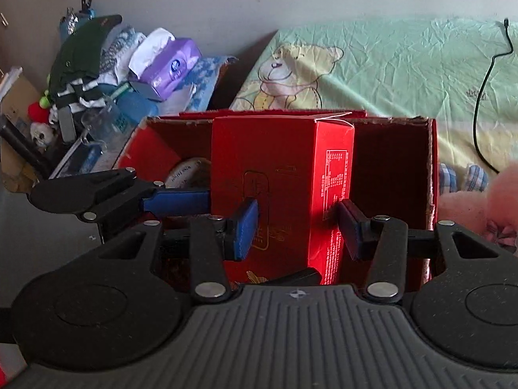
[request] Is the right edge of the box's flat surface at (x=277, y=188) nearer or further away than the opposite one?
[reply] Nearer.
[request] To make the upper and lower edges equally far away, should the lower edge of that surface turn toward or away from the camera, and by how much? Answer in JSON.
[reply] {"turn": "toward", "degrees": 6}
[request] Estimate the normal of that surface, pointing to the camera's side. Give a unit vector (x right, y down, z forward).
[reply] x=-0.58, y=0.11, z=-0.81
